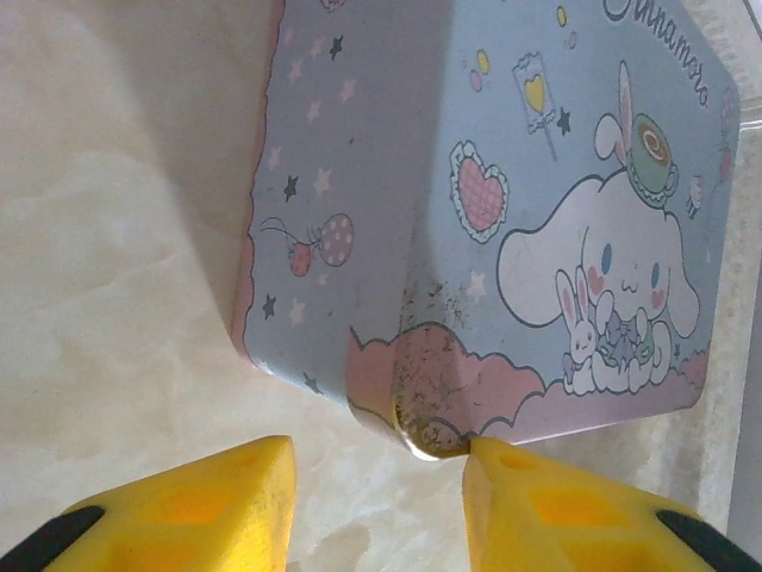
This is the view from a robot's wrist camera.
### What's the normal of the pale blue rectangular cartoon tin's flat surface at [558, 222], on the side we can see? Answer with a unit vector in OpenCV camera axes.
(0.63, 0.06, -0.77)

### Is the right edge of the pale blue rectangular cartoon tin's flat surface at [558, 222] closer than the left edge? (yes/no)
no

